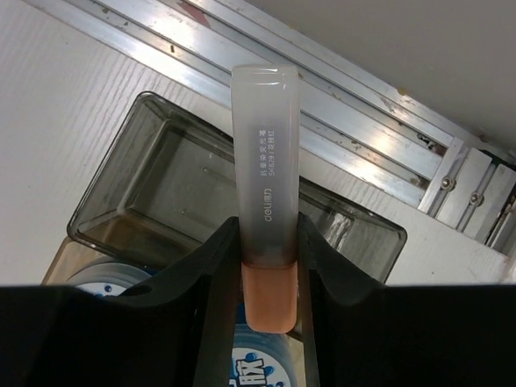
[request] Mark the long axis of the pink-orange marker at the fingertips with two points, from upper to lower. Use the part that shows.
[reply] (263,65) and (271,332)
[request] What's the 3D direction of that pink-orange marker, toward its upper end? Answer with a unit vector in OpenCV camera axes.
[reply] [-0.04, -0.89, -0.46]
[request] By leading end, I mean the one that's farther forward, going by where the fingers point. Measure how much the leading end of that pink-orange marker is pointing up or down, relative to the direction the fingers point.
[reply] up by 65 degrees
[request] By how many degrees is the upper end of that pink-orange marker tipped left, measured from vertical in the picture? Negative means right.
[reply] 2
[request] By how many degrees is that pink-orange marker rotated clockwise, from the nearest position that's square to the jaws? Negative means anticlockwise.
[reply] 0
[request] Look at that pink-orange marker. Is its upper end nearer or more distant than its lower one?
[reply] nearer
